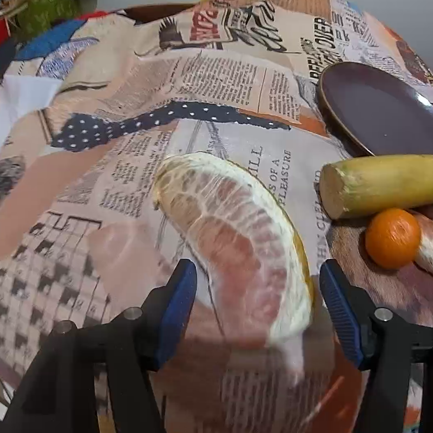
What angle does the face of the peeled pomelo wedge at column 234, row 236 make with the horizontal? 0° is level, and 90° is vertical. 22 deg
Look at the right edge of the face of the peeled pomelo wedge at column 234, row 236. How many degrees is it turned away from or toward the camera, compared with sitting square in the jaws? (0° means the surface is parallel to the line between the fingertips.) 10 deg toward the camera
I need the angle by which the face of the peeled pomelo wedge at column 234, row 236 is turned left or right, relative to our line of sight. 15 deg left
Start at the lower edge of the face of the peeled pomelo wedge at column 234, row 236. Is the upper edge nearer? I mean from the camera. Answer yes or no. no
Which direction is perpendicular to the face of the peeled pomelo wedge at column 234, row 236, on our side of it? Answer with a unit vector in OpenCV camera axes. [-0.32, -0.24, -0.92]
